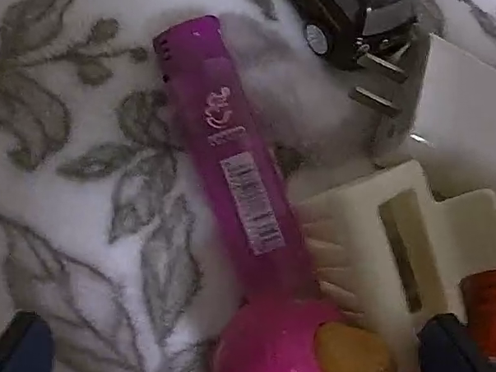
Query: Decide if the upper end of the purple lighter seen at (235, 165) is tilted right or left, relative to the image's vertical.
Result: Left
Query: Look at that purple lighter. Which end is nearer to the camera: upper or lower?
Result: Lower
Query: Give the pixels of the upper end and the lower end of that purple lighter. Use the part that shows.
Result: (184, 22) and (287, 308)
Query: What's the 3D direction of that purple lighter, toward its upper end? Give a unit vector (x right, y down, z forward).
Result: (-0.34, -0.94, 0.09)
